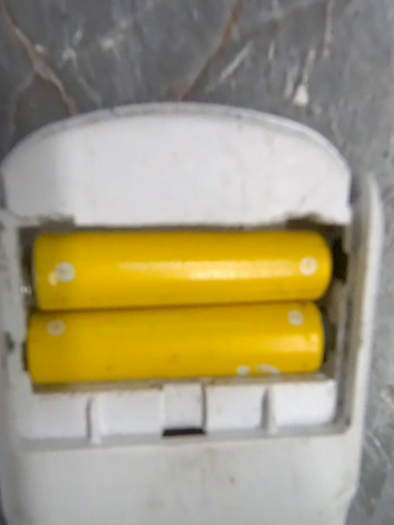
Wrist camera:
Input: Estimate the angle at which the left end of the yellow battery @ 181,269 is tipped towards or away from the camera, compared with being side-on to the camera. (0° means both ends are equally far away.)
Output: 5° towards
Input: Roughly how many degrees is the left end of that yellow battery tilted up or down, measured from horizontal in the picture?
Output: 2° down
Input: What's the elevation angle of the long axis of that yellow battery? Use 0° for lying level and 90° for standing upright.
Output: 6°
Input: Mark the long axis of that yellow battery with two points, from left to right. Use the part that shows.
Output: 31,274 and 331,265
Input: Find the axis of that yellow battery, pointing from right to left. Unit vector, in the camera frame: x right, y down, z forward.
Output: (-0.99, 0.02, -0.11)
